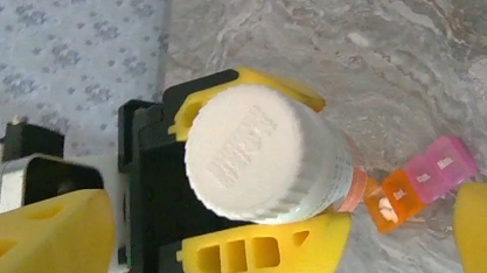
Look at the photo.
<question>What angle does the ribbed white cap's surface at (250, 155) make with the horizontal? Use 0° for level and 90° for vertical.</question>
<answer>27°</answer>
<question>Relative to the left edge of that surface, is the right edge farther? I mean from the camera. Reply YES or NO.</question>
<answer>NO</answer>
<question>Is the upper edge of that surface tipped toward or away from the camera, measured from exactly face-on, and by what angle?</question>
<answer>away by 8°</answer>
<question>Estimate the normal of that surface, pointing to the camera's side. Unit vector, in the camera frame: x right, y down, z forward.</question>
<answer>[-0.42, -0.16, -0.89]</answer>
